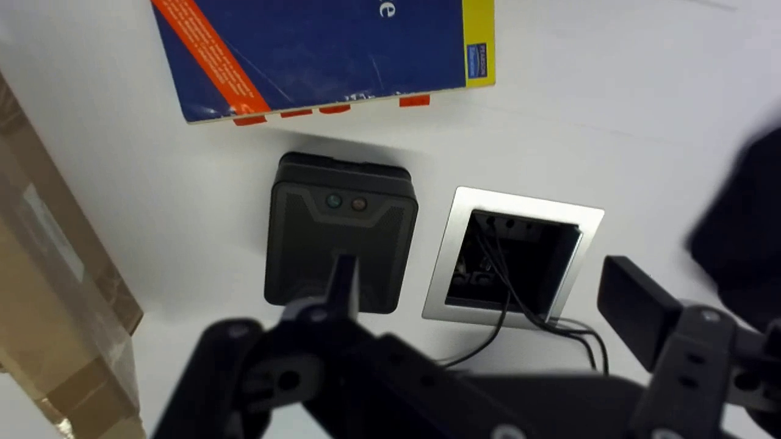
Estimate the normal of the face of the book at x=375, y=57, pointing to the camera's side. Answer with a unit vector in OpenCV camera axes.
x=0.07, y=0.37, z=-0.93
